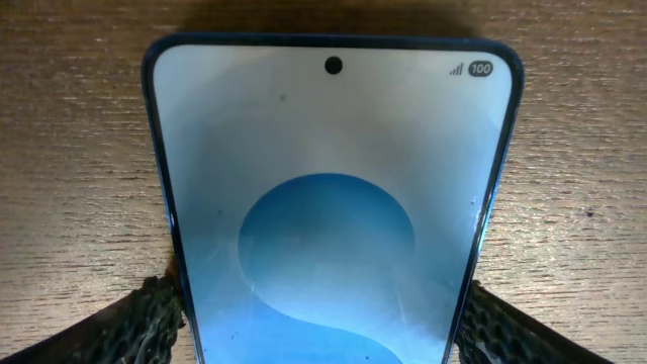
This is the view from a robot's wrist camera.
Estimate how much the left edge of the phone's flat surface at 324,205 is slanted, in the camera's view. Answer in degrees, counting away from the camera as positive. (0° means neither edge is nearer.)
0

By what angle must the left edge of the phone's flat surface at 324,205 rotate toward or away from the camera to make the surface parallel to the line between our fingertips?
0 degrees.

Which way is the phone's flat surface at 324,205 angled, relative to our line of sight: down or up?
Down.

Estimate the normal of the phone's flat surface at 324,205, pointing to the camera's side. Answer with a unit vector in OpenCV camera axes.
x=0.00, y=0.40, z=-0.92

